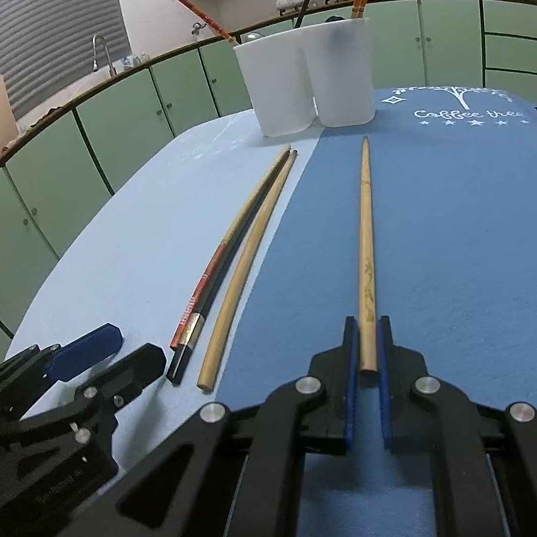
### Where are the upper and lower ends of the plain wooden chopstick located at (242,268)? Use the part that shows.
(294,150) and (203,390)

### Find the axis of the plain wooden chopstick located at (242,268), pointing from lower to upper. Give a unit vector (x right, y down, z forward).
x=0.23, y=-0.72, z=0.65

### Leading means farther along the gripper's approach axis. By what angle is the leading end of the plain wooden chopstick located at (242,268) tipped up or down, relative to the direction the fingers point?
Up by 29 degrees.

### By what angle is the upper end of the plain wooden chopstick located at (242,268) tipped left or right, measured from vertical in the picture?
Right by 21 degrees.

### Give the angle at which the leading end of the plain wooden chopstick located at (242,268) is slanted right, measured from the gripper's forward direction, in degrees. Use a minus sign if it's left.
1

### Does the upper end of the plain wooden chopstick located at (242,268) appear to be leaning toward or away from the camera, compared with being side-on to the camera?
Away.

